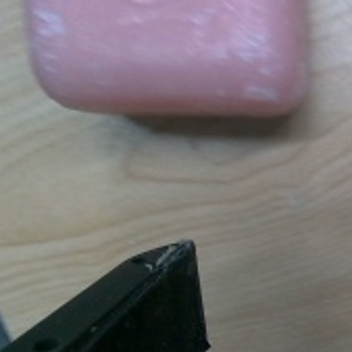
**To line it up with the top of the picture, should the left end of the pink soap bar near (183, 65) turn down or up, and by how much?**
0°

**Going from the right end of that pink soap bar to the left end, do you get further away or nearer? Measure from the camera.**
further away

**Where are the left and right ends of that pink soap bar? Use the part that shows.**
(33, 65) and (307, 64)

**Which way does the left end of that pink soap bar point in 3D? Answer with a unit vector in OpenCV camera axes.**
x=-0.93, y=0.04, z=0.36

